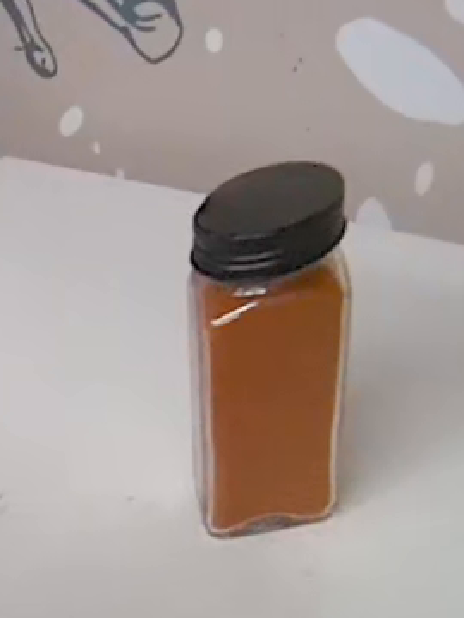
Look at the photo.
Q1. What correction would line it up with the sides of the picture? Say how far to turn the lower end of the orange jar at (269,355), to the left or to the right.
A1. Turn it 2 deg right.

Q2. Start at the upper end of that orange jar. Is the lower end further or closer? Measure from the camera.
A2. Further.

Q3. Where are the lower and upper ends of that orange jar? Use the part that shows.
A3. (263,532) and (275,163)

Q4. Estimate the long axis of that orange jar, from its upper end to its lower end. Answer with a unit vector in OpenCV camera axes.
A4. [0.07, 0.89, 0.44]

